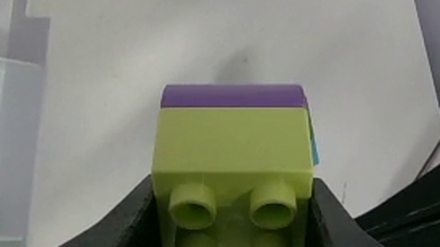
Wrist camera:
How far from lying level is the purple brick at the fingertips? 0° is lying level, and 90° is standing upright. 54°
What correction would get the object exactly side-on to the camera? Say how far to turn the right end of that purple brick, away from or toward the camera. turn it 5° away from the camera
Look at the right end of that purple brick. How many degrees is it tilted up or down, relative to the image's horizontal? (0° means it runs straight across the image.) 0°
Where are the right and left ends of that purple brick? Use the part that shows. (x=305, y=96) and (x=161, y=96)
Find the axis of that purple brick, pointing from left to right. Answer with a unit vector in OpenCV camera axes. (0.99, 0.00, -0.11)
